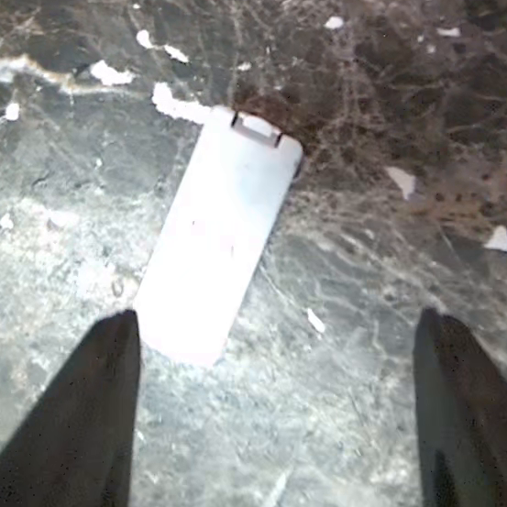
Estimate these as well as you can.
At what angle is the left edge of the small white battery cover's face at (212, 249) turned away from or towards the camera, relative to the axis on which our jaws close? 7 degrees away
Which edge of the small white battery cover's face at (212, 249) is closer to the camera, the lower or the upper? upper
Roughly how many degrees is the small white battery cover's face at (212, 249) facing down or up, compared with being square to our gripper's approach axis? 21 degrees up
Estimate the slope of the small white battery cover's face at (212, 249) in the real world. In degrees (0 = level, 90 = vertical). 8 degrees
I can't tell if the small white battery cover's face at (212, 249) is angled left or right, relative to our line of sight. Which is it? left
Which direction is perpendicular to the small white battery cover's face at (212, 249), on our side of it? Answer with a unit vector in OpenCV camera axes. (-0.15, 0.45, -0.88)
